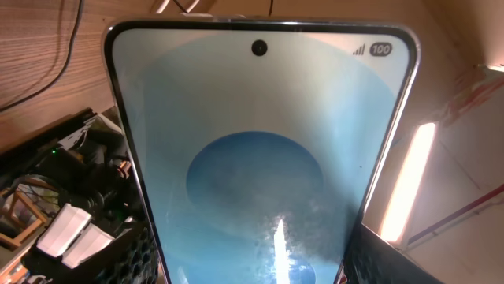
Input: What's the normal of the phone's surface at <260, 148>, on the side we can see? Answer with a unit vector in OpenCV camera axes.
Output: [-0.03, 0.45, -0.89]
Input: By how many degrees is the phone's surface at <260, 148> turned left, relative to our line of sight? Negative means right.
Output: 0
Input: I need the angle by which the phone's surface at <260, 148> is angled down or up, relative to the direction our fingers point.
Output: Down by 1 degree.
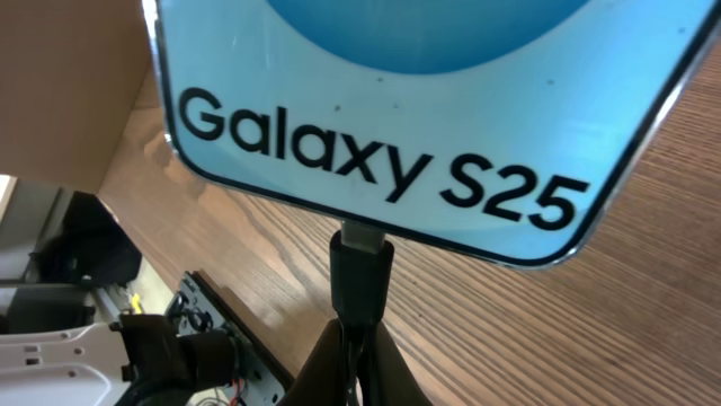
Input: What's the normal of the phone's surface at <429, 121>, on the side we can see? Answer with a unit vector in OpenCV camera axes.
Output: [-0.23, 0.46, -0.86]
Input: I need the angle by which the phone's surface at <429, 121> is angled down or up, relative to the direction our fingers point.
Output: Down by 3 degrees.
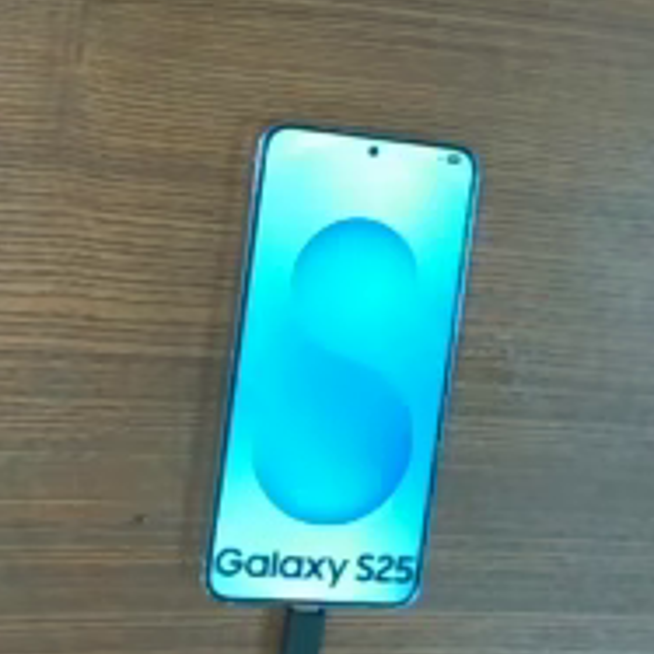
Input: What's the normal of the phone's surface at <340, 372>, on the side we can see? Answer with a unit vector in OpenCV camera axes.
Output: [0.28, 0.19, -0.94]
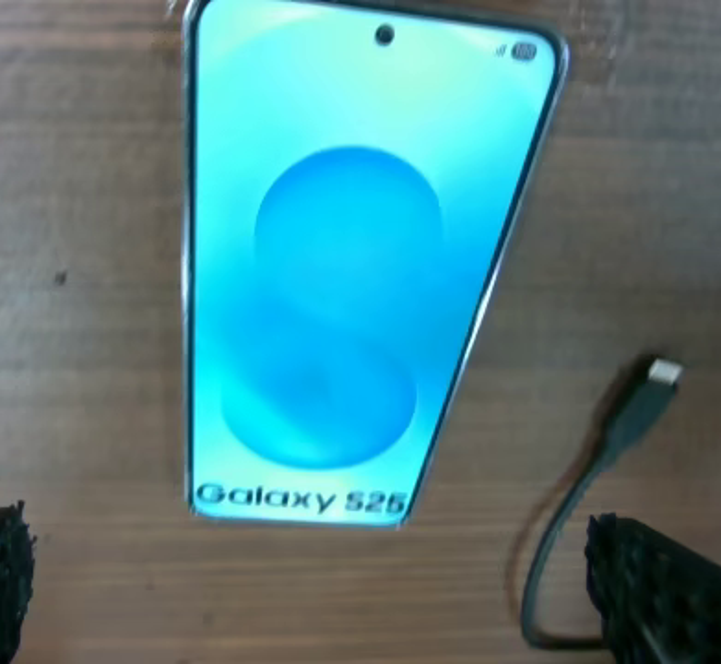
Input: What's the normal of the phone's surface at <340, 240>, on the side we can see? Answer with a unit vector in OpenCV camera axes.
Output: [0.10, 0.59, -0.80]
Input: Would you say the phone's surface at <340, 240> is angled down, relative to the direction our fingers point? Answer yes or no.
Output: Yes.
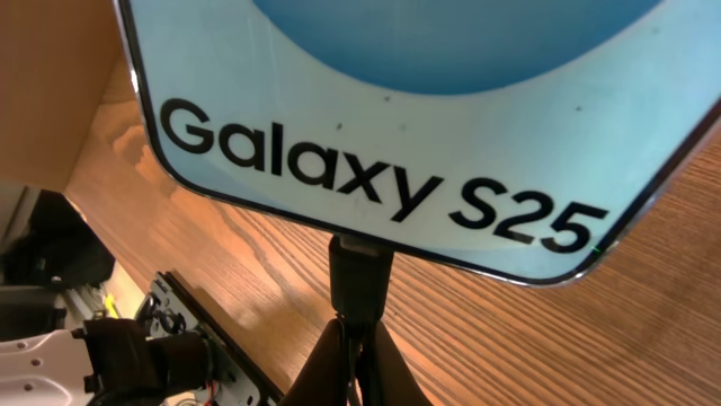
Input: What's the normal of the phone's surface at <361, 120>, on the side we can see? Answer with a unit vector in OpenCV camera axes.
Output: [-0.18, 0.55, -0.81]
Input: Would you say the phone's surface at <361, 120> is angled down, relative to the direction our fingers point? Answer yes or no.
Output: Yes.
